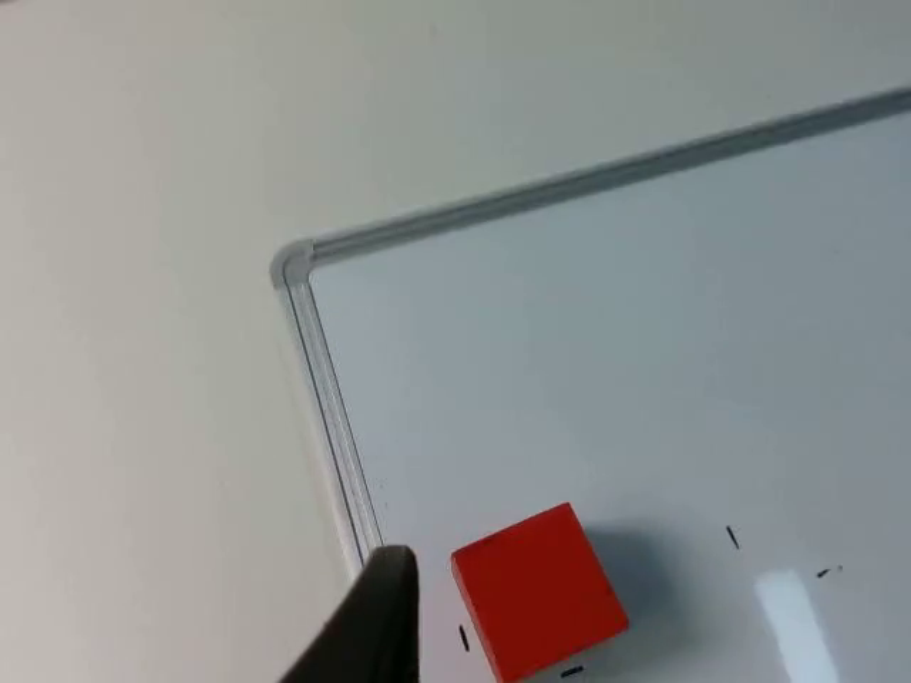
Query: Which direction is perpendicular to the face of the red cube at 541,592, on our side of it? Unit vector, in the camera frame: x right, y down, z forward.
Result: x=0.00, y=-0.46, z=-0.89
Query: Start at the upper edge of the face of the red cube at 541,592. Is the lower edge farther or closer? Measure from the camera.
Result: closer
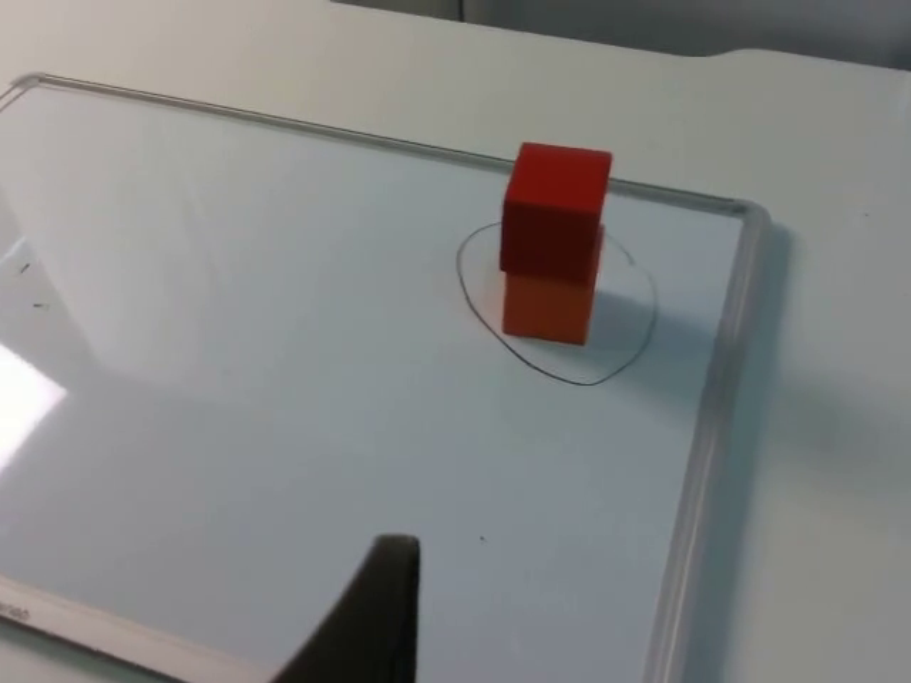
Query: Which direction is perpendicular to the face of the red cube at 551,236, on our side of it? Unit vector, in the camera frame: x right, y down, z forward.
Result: x=-0.20, y=0.75, z=-0.63
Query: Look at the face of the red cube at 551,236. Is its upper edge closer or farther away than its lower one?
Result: closer
